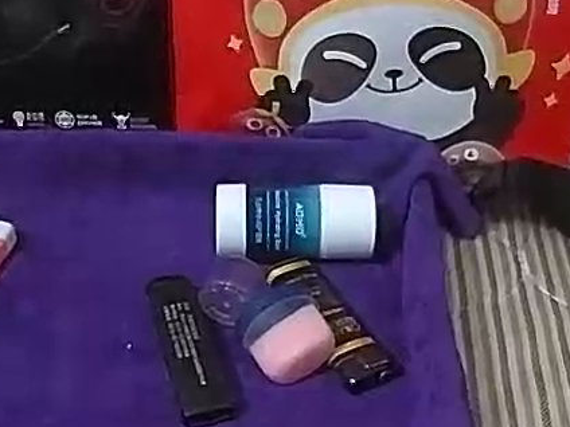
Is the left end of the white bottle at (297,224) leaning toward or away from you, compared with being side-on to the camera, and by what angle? 5° toward
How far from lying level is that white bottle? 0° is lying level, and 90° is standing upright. 1°
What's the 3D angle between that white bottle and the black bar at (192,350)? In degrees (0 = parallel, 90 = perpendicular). 75°
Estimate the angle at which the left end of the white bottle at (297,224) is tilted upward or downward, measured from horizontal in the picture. 0°
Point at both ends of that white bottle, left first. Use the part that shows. (212,223) and (382,225)
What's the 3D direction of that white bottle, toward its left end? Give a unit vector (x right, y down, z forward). x=-1.00, y=-0.01, z=-0.07
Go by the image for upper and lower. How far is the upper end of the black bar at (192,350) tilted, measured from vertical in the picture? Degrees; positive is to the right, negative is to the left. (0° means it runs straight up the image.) -18
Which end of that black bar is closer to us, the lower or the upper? lower
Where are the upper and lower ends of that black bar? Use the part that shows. (168,274) and (217,426)
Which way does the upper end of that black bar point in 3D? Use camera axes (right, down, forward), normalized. x=-0.31, y=-0.63, z=0.71
